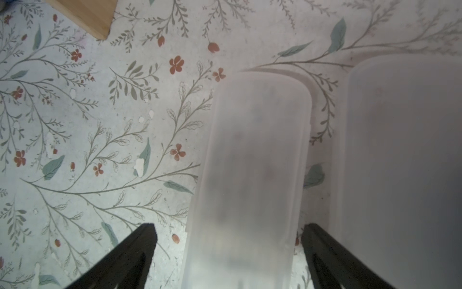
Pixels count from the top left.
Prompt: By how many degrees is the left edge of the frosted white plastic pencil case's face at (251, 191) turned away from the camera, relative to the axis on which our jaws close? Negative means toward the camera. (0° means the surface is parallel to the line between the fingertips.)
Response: 11

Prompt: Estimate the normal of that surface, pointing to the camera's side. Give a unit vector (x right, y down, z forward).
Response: (-0.18, -0.10, -0.98)

